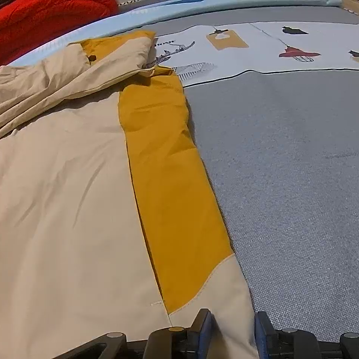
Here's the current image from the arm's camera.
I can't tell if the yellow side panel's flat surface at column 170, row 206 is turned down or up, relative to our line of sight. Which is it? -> up
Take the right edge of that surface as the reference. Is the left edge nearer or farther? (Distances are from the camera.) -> farther
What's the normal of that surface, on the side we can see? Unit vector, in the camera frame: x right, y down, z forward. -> [-0.22, -0.67, -0.71]
